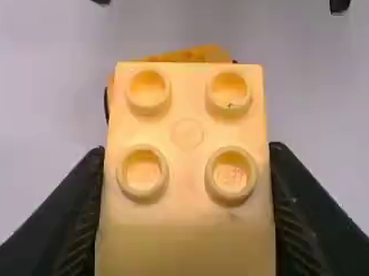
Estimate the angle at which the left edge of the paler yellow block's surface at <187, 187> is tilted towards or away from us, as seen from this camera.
Away by 3 deg.
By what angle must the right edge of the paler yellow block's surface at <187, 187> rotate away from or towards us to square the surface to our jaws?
Turn it away from us by 3 deg.
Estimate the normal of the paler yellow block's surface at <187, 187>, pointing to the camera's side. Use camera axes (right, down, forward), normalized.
x=-0.06, y=-0.22, z=-0.97
